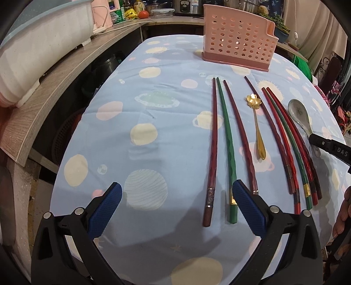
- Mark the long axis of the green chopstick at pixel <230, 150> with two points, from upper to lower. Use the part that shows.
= <217, 77> and <232, 223>
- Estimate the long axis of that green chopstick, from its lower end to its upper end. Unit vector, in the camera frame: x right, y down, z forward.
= x=0.10, y=-0.86, z=0.50
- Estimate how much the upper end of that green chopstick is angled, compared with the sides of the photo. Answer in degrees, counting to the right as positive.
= -6
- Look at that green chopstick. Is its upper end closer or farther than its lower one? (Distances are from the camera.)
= farther
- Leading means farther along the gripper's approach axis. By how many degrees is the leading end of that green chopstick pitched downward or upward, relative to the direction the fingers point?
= 44° up
